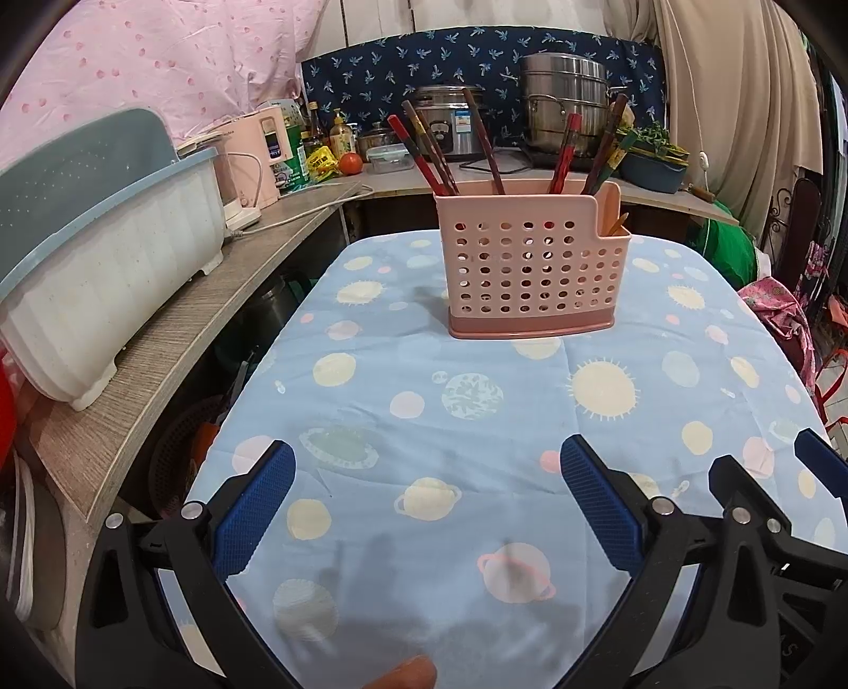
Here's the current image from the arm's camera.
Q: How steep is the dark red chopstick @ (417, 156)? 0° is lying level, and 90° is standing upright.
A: 64 degrees.
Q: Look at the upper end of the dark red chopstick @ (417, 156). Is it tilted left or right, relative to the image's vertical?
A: Left.
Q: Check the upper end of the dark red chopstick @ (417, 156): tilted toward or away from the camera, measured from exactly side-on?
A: Toward the camera.
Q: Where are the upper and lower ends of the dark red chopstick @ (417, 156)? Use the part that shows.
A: (390, 115) and (443, 199)
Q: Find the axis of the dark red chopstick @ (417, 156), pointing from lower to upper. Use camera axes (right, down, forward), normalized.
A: (-0.46, -0.48, -0.74)
